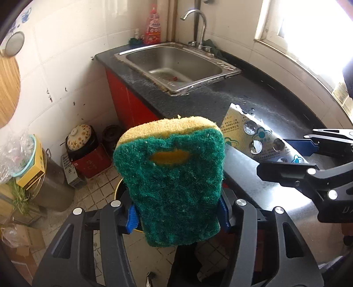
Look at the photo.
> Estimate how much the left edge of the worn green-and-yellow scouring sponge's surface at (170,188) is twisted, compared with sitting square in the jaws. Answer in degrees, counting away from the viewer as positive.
-6
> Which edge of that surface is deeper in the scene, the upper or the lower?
lower
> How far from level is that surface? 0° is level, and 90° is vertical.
48°
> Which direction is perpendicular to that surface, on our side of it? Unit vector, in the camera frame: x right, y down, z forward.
[0.11, 0.23, -0.97]
